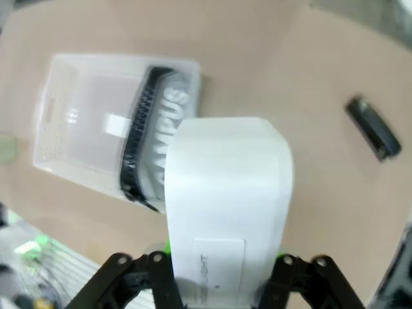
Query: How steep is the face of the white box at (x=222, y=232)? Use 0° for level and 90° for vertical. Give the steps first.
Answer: Normal (right, down, forward): (-0.03, 0.26, -0.96)
Up: (-0.15, 0.01, -0.99)
Result: 16 degrees
